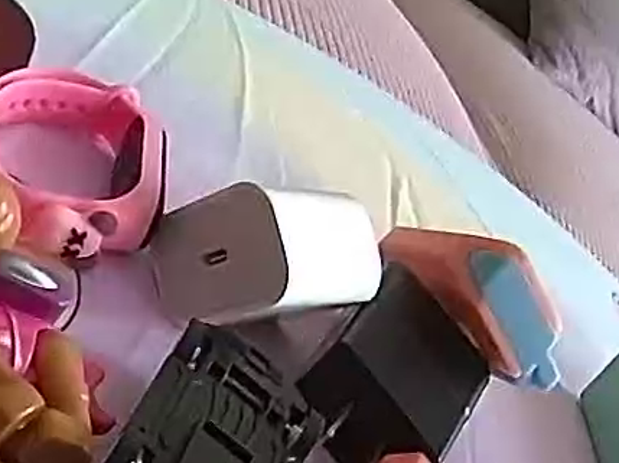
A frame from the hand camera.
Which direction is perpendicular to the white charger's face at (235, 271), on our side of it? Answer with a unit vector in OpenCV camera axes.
(-0.56, 0.00, -0.83)
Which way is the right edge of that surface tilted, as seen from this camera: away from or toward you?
Toward.
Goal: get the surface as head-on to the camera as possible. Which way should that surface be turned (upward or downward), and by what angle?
Turn it up by 3°.
